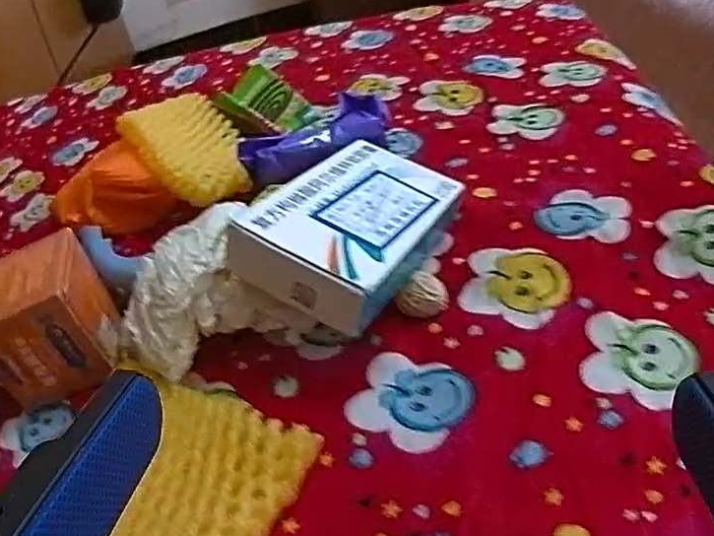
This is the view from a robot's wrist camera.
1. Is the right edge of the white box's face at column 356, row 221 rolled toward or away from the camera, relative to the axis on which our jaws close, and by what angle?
away from the camera by 15 degrees
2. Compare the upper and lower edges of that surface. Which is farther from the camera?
the upper edge
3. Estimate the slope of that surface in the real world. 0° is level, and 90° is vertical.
25 degrees
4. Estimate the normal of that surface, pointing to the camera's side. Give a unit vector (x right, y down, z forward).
[0.20, -0.77, -0.61]
